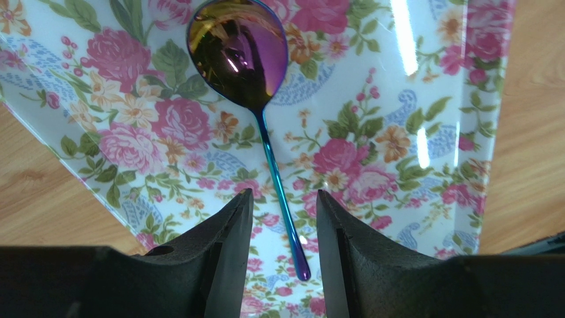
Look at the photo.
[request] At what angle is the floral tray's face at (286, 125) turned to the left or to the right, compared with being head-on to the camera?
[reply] 6 degrees right
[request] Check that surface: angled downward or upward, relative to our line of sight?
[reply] Down
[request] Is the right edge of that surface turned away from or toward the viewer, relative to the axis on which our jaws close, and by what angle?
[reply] 5 degrees away
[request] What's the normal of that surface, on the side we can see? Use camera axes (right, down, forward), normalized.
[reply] (0.08, 0.57, -0.82)
